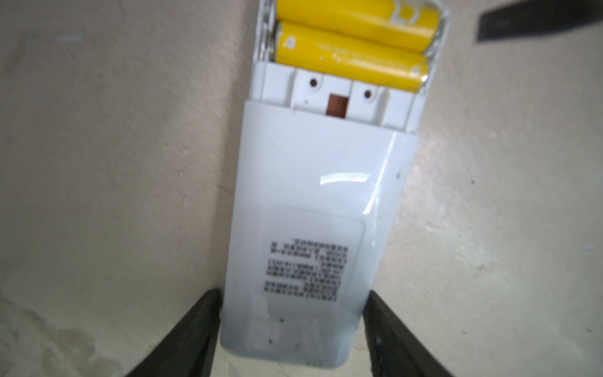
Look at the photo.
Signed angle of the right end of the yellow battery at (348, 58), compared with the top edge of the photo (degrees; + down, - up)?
14
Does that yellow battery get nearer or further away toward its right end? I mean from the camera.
further away
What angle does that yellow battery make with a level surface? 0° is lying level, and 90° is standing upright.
1 degree
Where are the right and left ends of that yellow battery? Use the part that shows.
(427, 77) and (275, 40)
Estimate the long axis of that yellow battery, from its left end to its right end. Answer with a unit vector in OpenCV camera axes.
(0.98, 0.18, 0.13)
